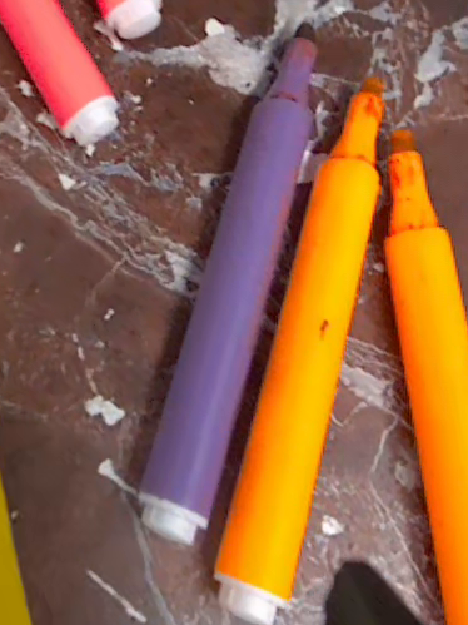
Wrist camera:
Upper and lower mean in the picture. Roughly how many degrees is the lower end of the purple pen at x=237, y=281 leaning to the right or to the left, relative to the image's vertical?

16° left.

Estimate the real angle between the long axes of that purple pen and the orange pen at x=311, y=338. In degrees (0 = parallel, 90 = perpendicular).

1°.

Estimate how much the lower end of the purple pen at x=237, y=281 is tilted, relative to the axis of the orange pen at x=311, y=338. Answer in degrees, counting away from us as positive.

0

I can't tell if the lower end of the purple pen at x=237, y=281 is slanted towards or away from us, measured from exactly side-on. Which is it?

Towards.

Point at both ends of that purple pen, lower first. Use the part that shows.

x=166, y=537 and x=305, y=37

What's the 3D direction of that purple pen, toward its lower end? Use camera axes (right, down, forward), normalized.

(-0.29, 0.92, -0.25)

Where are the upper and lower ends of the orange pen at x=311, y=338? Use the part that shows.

x=371, y=78 and x=247, y=621

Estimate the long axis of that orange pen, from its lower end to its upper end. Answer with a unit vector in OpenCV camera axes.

(0.28, -0.93, 0.25)

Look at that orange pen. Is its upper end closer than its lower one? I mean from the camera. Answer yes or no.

No.

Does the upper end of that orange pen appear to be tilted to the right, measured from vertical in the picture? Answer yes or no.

Yes.

